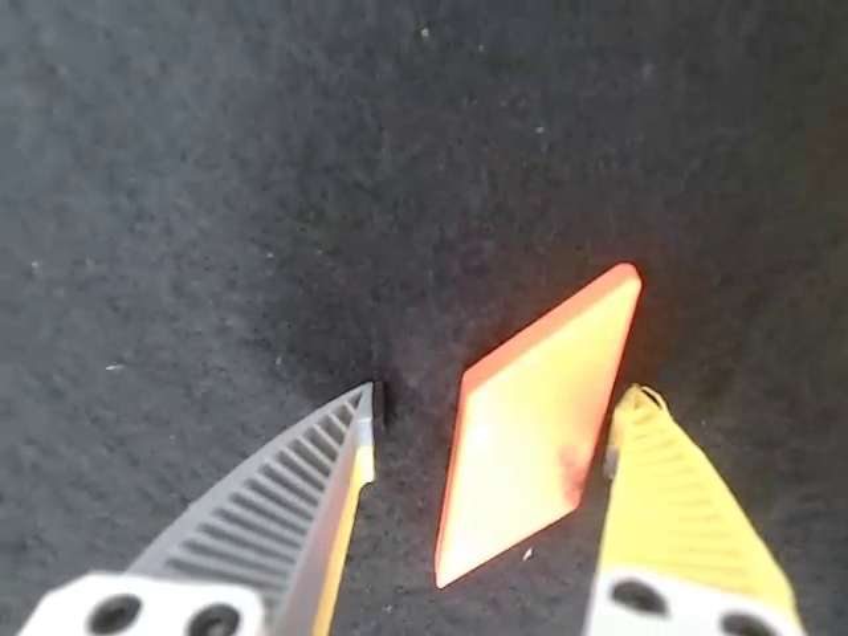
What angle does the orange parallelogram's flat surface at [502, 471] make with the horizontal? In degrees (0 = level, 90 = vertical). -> 2 deg
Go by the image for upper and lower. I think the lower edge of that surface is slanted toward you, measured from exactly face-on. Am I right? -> No
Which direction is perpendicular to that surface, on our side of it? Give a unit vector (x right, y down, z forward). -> [-0.02, 0.46, -0.89]
